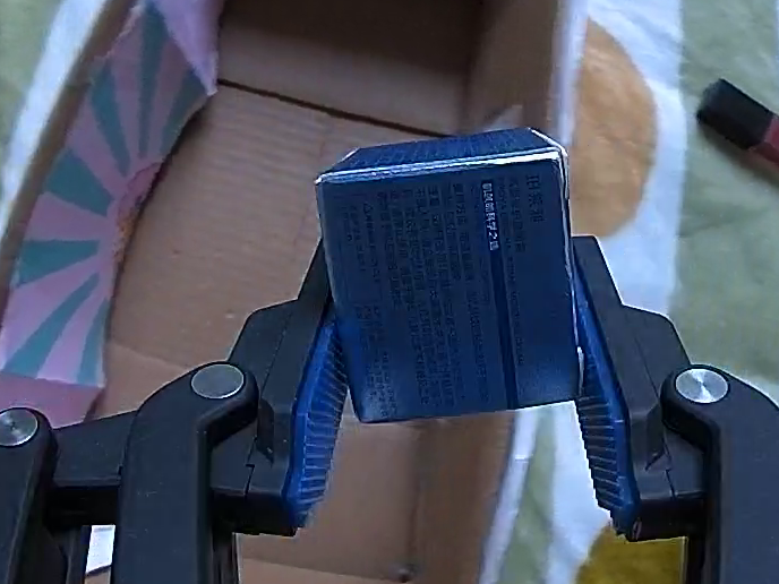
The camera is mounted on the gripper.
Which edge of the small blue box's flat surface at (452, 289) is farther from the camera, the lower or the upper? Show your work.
Normal (right, down, forward): (-0.15, 0.30, -0.94)
Result: Lower.
